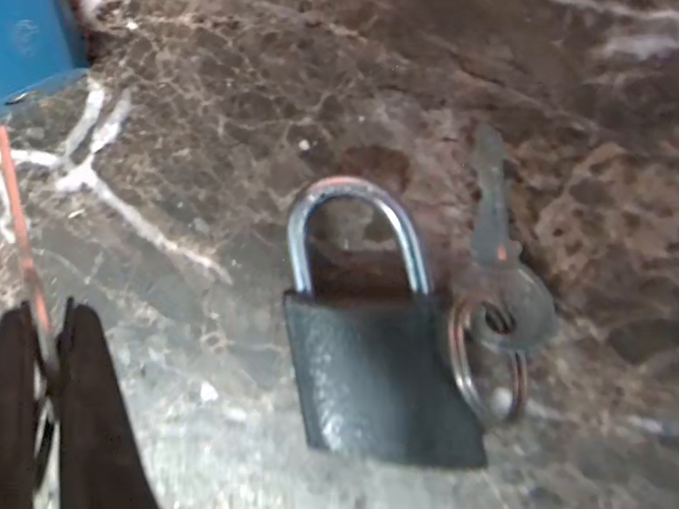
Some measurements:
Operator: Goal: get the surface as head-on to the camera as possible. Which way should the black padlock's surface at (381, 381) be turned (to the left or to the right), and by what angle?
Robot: turn it 6 degrees right
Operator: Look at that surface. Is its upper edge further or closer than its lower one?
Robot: closer
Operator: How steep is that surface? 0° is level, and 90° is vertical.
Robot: 2 degrees
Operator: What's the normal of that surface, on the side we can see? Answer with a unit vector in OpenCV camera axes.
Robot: [-0.13, 0.24, -0.96]
